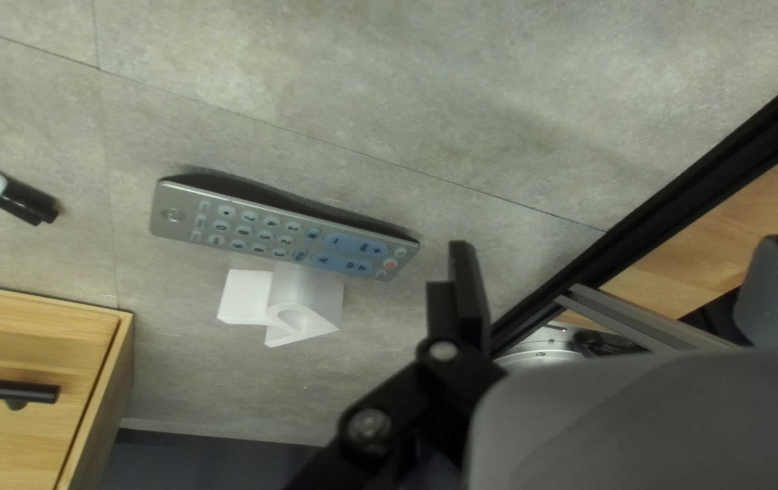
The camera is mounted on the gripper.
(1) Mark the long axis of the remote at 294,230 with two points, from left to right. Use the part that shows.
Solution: 154,193 and 415,262
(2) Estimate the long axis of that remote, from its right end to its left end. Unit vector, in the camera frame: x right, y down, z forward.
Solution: (-0.90, -0.24, -0.37)
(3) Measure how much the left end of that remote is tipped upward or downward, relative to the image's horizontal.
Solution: 15 degrees up
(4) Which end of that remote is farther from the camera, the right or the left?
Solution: right
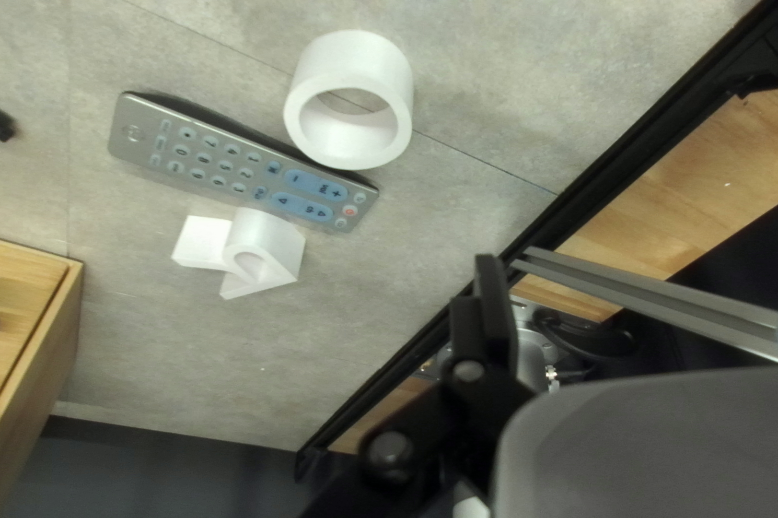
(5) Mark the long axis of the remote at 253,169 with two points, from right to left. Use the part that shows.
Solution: 370,215 and 112,113
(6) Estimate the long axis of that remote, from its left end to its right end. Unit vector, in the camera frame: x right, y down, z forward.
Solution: (0.86, 0.31, 0.40)
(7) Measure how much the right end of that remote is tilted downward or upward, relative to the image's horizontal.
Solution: 22 degrees down
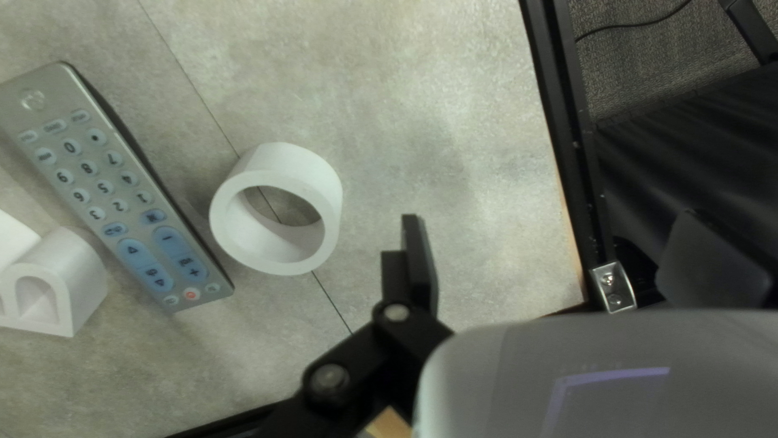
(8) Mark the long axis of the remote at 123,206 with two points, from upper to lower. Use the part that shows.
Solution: 19,76 and 207,311
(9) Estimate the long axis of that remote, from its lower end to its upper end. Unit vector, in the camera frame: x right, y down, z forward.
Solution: (-0.31, -0.78, -0.54)
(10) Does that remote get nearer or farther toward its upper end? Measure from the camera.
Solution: nearer
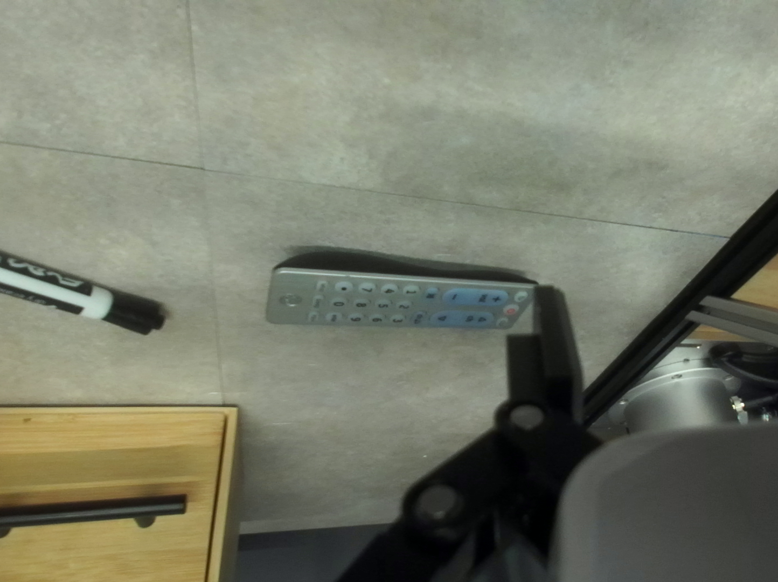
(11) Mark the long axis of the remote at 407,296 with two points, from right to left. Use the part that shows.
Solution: 535,306 and 268,284
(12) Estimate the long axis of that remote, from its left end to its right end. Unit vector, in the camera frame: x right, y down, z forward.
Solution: (0.96, 0.08, 0.27)
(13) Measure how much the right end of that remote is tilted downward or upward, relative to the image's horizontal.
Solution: 5 degrees down
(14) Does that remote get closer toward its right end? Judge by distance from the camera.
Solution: no
